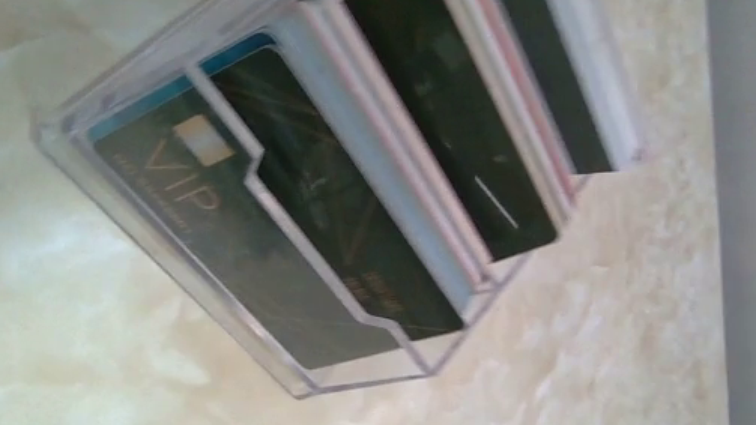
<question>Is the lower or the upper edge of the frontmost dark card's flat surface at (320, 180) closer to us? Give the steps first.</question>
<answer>Normal (right, down, forward): x=-0.12, y=0.57, z=-0.81
Result: the upper edge</answer>
